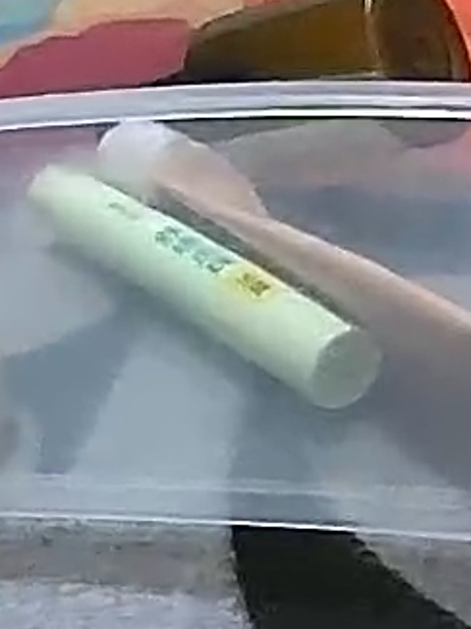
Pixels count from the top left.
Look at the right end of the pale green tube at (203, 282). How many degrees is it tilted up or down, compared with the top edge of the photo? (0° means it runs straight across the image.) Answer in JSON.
{"direction": "down", "degrees": 31}
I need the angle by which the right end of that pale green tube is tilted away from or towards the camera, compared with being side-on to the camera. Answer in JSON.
{"direction": "away", "degrees": 9}
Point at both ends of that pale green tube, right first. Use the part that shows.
(370, 388) and (32, 183)
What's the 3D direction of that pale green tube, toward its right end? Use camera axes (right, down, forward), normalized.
[0.83, 0.52, 0.19]
